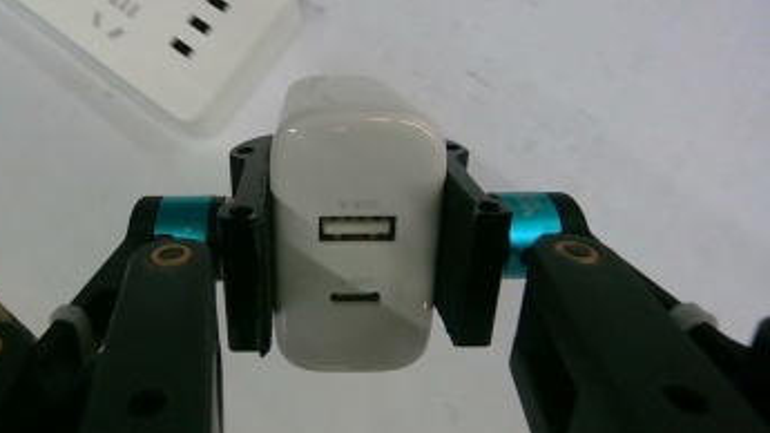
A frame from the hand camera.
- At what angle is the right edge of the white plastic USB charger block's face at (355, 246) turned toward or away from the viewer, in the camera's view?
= 8 degrees away
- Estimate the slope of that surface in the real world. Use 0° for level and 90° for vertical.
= 26 degrees
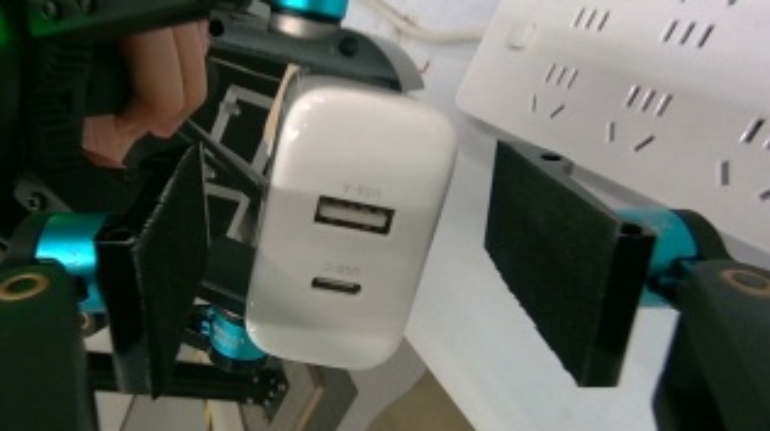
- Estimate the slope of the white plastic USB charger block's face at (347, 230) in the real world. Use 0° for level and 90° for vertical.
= 63 degrees
